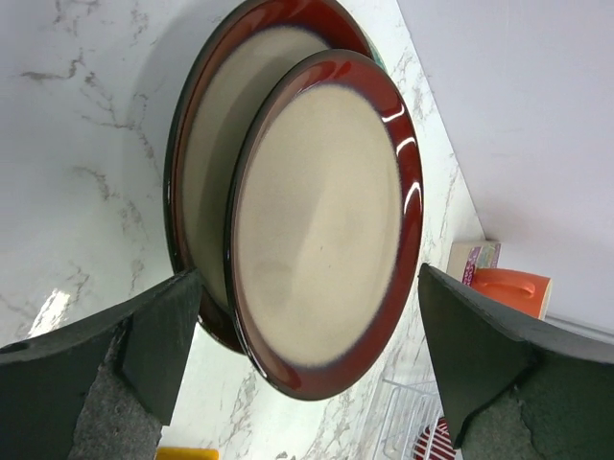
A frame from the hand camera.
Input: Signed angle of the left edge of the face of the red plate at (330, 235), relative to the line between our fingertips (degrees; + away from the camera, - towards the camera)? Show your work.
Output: Normal (right, down, forward): [0.77, 0.12, -0.63]
Line between the fingertips: [1.00, -0.01, -0.02]
Result: -51
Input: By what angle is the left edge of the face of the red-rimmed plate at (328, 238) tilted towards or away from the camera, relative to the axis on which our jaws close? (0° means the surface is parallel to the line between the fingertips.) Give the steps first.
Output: Normal (right, down, forward): [0.77, 0.12, -0.63]
Line between the fingertips: [1.00, -0.01, -0.02]
Result: towards by 51 deg
